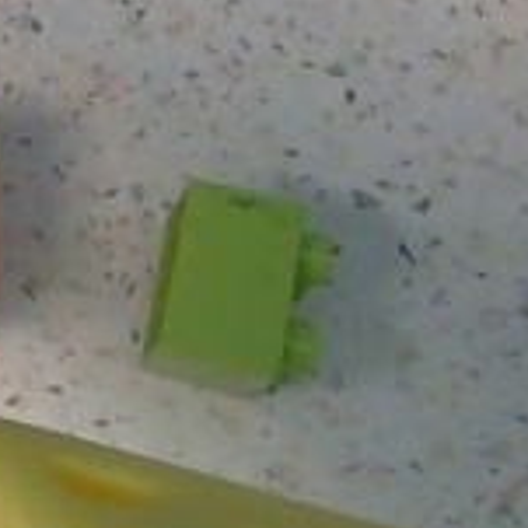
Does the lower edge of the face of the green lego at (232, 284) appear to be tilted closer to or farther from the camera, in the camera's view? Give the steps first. Normal (right, down, forward): [0.17, -0.21, -0.96]
Result: Closer.
